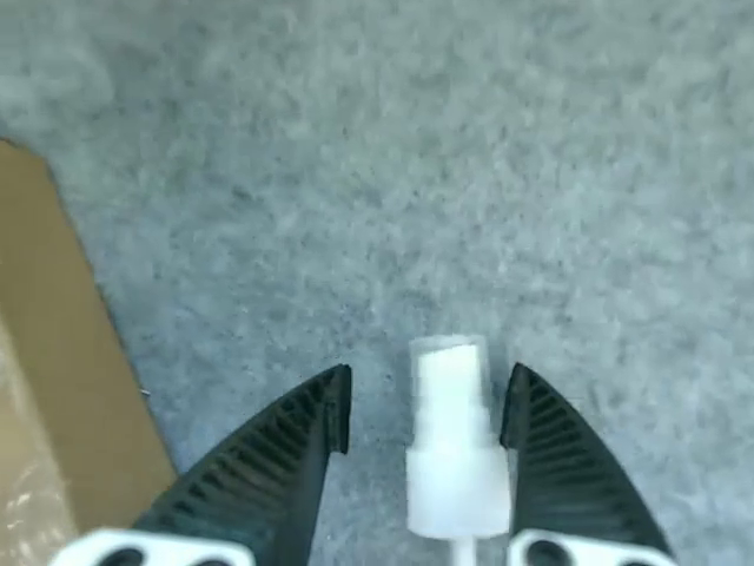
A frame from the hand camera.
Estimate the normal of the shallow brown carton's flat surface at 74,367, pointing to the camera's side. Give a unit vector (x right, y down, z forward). (0.86, -0.51, -0.07)
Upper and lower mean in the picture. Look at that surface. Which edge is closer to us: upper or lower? Lower
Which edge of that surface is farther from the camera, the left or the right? Right
